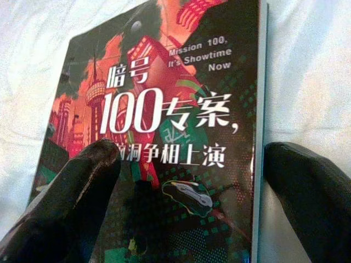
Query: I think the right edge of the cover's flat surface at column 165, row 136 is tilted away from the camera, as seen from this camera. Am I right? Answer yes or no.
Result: No.
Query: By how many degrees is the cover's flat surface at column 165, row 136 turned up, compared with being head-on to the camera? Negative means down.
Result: 15
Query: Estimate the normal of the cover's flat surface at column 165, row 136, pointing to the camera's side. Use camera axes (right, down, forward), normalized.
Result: x=-0.53, y=-0.23, z=-0.82
